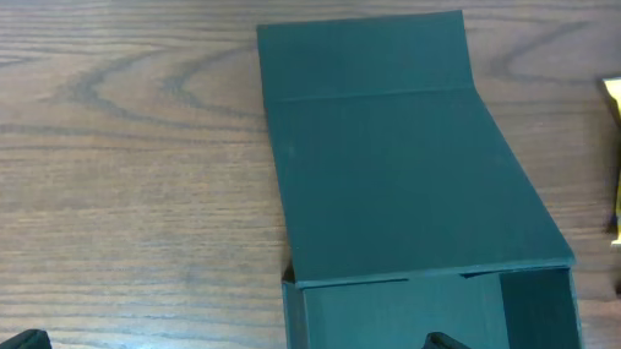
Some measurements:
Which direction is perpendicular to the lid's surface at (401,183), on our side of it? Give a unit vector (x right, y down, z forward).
[0.11, -0.63, -0.77]
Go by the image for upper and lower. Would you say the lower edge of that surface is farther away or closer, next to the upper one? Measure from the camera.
Closer.
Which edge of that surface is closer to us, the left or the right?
The left edge.
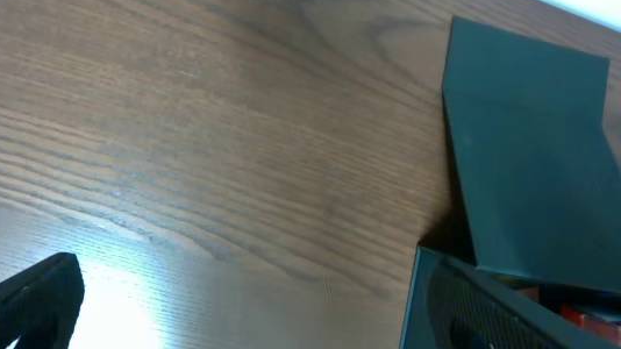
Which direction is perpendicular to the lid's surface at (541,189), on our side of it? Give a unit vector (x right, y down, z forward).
[0.34, -0.43, -0.84]
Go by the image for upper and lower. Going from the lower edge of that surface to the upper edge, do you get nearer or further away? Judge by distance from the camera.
Further away.
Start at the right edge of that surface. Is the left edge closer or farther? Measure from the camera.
Closer.
